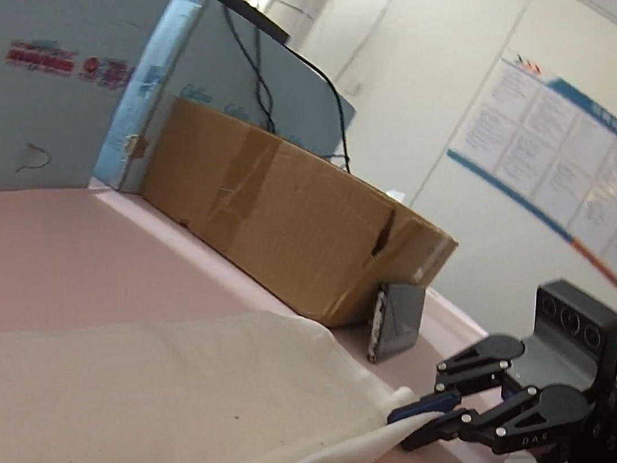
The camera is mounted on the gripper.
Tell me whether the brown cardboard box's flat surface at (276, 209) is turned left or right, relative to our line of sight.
left

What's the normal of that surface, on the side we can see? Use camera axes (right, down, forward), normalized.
[-0.50, -0.06, -0.86]

